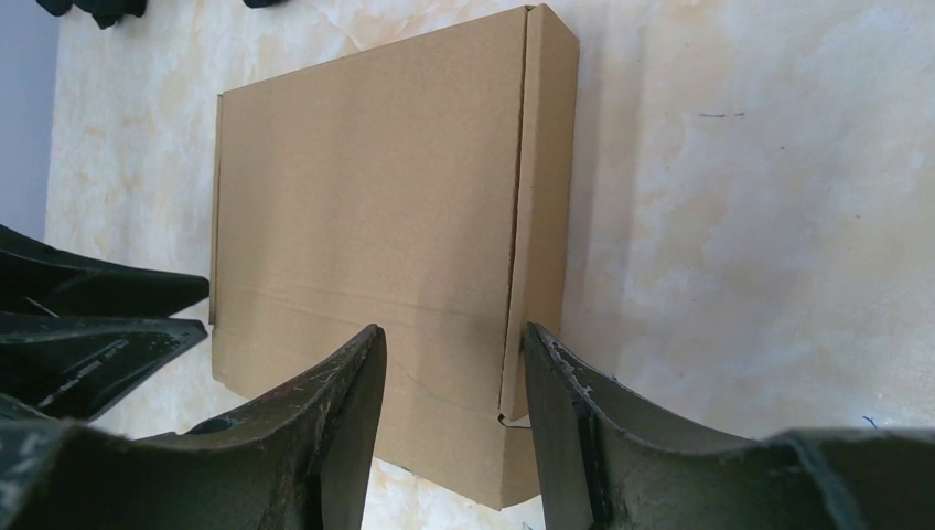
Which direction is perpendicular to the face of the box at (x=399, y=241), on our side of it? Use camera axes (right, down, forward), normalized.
[-0.60, -0.01, -0.80]
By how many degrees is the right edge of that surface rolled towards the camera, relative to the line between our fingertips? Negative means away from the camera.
38
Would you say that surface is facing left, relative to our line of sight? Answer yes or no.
yes
